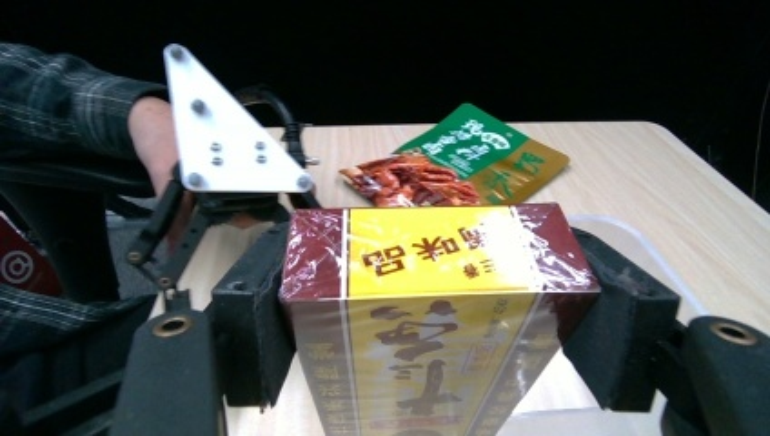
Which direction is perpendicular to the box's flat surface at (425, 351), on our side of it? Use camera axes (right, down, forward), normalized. (0.05, 0.69, -0.72)
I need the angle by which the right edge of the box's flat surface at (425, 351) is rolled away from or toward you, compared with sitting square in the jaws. 3 degrees away from me
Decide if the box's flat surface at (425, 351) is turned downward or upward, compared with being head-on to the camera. downward
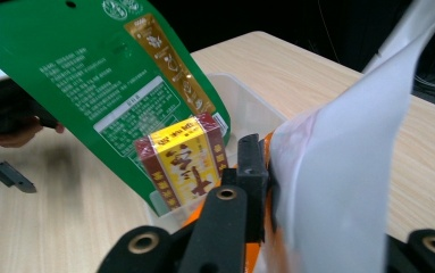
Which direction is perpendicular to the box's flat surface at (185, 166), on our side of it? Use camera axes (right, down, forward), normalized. (0.42, 0.55, -0.72)
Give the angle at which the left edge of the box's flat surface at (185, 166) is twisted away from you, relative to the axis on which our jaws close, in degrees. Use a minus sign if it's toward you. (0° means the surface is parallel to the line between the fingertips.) -29
